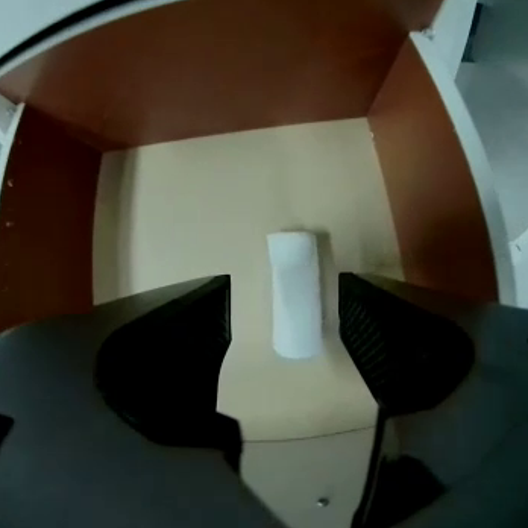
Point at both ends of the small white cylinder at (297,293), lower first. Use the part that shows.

(298,359) and (295,232)

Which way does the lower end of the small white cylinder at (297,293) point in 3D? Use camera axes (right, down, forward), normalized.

x=0.02, y=0.99, z=0.16

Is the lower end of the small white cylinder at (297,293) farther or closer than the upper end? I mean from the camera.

Farther

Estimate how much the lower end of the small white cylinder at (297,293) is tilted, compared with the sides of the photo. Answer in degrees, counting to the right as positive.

1

